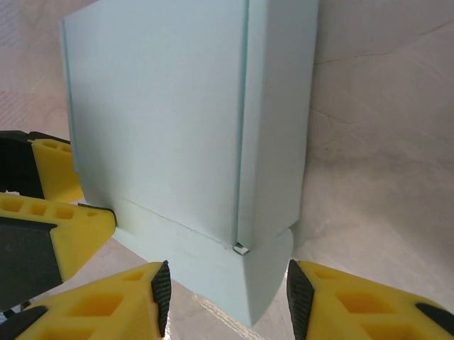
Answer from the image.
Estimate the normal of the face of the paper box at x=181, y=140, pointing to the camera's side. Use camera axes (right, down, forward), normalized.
[-0.65, 0.17, -0.74]
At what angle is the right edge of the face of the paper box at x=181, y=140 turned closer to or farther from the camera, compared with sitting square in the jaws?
Closer by 41°.
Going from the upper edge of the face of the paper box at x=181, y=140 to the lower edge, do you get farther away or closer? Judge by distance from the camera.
Farther away.
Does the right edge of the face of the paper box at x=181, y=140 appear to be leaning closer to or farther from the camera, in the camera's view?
Closer.
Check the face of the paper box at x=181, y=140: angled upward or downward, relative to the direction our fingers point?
Up.
